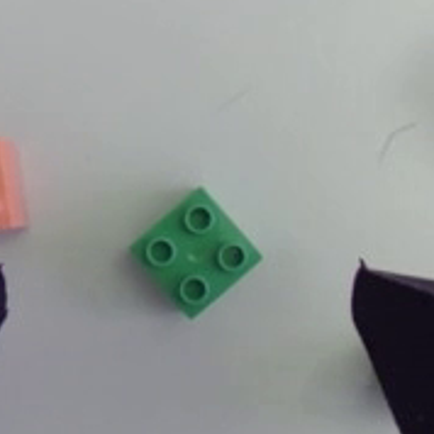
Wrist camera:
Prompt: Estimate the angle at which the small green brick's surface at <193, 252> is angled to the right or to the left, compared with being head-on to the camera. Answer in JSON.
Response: {"direction": "right", "degrees": 1}

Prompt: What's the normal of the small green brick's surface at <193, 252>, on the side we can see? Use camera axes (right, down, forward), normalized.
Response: [0.05, -0.02, -1.00]

